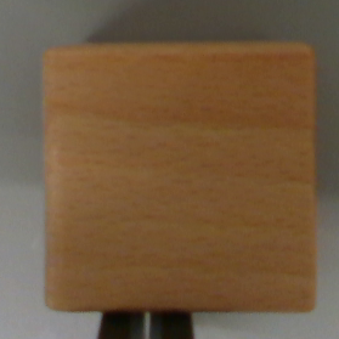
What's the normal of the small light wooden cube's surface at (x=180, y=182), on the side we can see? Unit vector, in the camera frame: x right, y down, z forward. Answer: x=-0.03, y=0.17, z=-0.98
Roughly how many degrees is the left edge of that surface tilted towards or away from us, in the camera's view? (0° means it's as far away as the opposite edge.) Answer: away by 1 degree
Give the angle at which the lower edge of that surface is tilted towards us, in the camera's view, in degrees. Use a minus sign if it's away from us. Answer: -11
